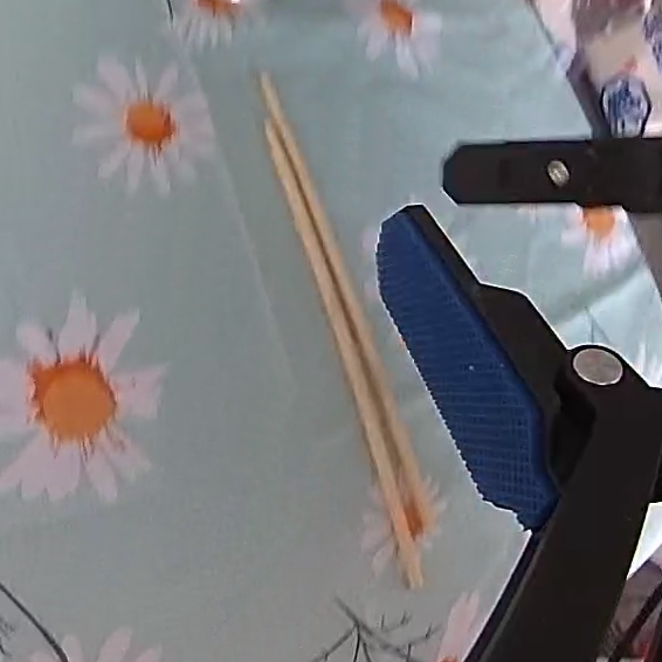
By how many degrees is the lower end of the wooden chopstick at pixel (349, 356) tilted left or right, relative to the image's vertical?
18° right

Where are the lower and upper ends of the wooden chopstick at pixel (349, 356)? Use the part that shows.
(419, 588) and (267, 121)

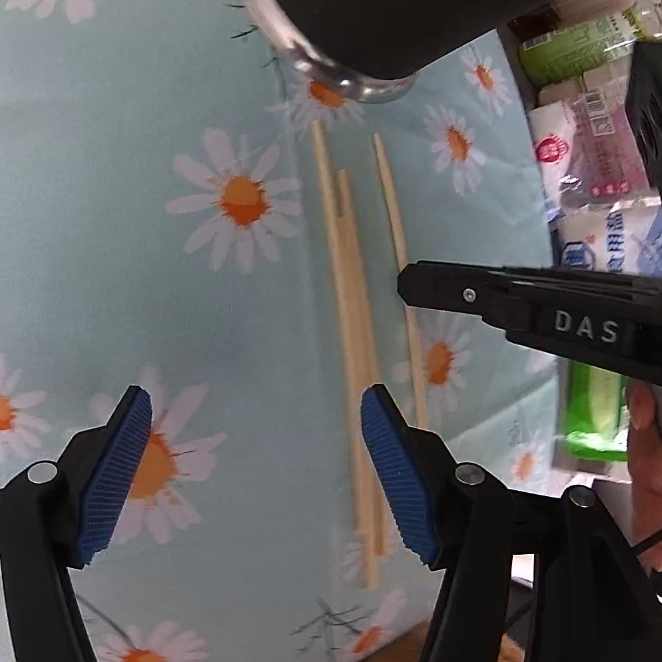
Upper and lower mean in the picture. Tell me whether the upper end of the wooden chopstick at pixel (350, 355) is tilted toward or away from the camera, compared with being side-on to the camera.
Toward the camera

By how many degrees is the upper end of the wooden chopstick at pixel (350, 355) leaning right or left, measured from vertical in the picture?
6° left

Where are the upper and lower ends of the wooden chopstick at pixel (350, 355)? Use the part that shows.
(315, 121) and (365, 588)

